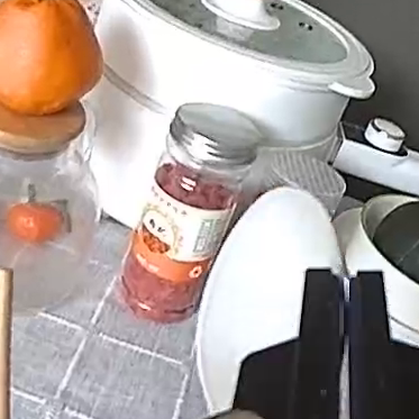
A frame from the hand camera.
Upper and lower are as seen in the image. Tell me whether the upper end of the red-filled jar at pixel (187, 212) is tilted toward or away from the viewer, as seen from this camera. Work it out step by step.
Ends: upper (227, 106); lower (150, 319)
Axis, lower to upper (right, down, forward): (0.32, -0.84, -0.44)
Result: toward

